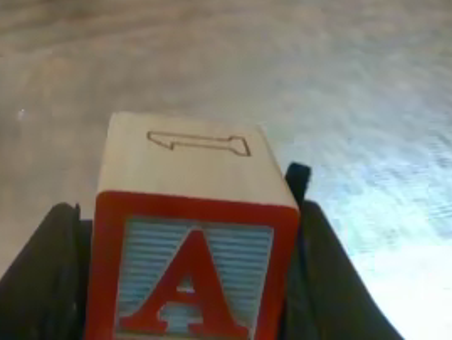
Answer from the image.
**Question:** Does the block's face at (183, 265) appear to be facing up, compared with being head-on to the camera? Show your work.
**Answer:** Normal (right, down, forward): (0.16, 0.29, -0.94)
Result: no

